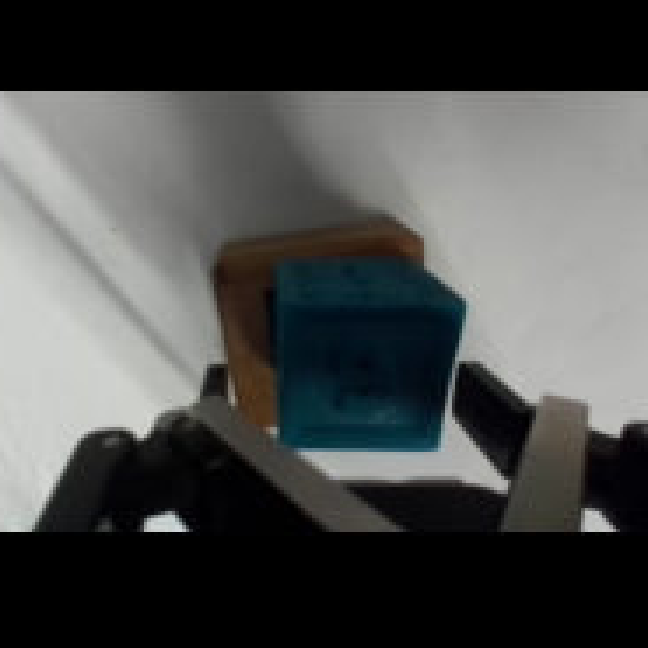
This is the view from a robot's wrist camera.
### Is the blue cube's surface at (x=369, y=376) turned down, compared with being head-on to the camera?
yes

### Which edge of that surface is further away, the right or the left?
right

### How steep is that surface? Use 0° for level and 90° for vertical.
2°

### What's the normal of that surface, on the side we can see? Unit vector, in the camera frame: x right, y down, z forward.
x=0.12, y=0.36, z=-0.92

